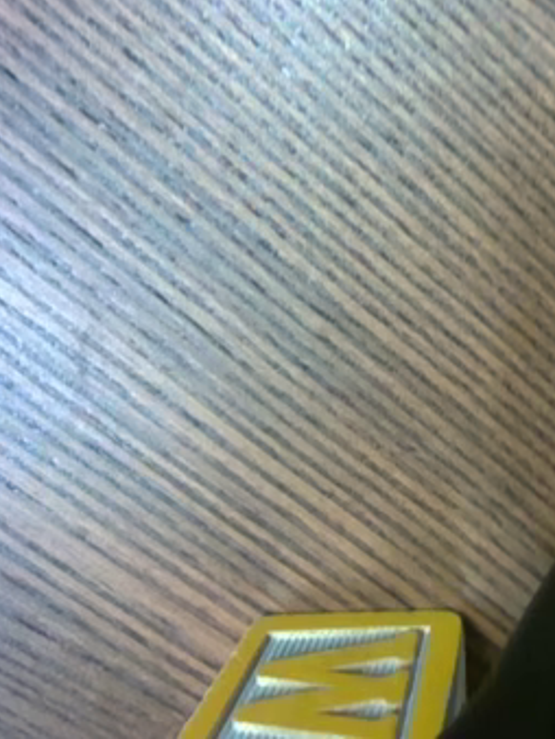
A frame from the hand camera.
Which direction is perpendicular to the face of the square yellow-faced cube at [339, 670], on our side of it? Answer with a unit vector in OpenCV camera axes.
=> [-0.07, -0.96, -0.27]
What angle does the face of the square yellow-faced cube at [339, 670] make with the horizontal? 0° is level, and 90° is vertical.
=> 89 degrees.
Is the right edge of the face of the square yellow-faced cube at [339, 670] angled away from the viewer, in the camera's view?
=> No.
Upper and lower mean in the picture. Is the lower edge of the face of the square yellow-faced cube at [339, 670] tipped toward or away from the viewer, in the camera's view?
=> Toward.
